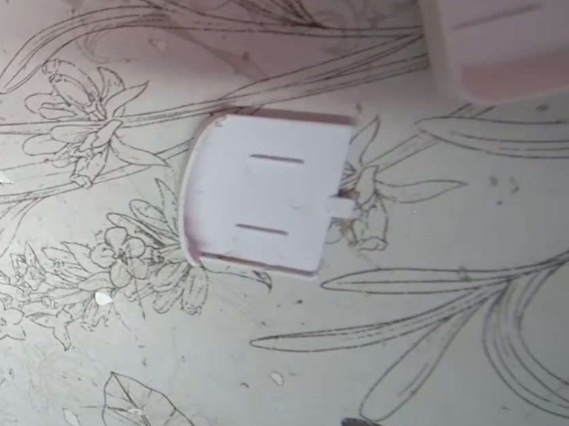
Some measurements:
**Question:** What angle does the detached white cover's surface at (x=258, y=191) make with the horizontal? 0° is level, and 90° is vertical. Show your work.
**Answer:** Normal (right, down, forward): x=0.26, y=0.33, z=-0.91
Up: x=0.26, y=0.33, z=-0.91
Result: 0 degrees

